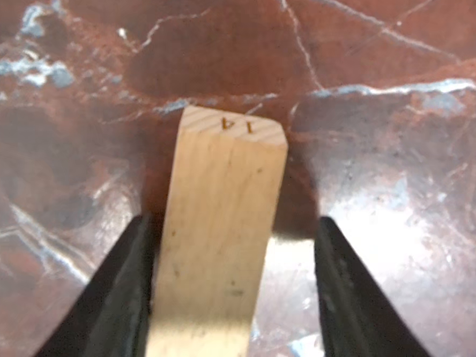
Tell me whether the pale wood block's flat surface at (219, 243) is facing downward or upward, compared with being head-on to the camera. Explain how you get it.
Normal (right, down, forward): (0.03, 0.48, -0.88)
Result: down
